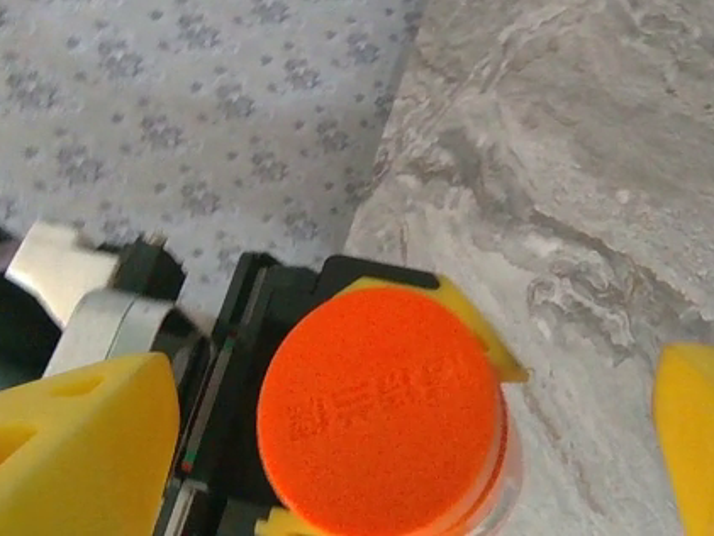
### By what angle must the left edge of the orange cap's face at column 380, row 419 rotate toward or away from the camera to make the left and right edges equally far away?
Turn it toward the camera by 10°

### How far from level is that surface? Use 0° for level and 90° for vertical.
44°

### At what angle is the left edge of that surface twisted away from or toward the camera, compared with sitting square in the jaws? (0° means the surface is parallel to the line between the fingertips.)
Away from the camera by 7°

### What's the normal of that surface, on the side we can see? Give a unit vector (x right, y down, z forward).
x=-0.21, y=-0.32, z=-0.93

